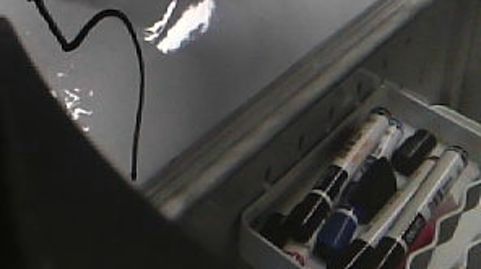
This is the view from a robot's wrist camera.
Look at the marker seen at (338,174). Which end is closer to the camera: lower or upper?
The lower end.
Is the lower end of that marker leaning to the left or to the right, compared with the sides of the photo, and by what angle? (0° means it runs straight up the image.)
To the left by 36°.
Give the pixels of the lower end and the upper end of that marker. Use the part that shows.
(291,238) and (385,110)
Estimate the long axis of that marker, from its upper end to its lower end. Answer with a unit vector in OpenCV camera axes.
(-0.49, 0.52, -0.70)
